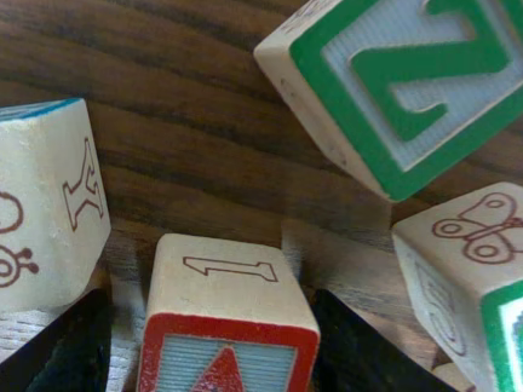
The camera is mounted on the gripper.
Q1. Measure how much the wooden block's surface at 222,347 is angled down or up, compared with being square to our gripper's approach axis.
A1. Up by 12 deg

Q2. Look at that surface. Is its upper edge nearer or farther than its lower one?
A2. Nearer

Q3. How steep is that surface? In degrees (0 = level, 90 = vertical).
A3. 2 deg

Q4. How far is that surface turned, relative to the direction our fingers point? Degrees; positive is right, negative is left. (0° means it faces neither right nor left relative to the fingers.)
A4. 2

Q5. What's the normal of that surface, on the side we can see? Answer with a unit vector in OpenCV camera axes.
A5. (0.17, 0.30, -0.94)

